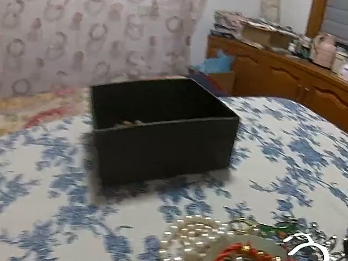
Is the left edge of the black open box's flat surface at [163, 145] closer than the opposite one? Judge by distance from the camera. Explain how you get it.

Normal (right, down, forward): (0.31, 0.46, -0.83)
Result: yes

